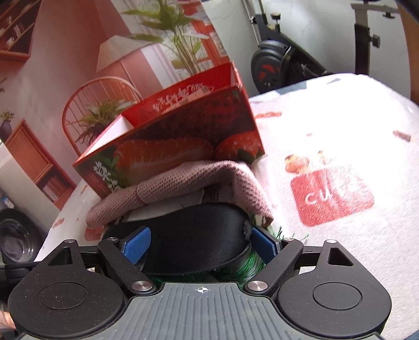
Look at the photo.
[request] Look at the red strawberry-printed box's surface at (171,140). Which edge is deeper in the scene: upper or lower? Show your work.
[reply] Normal (right, down, forward): x=-0.08, y=0.62, z=-0.78
Result: the lower edge
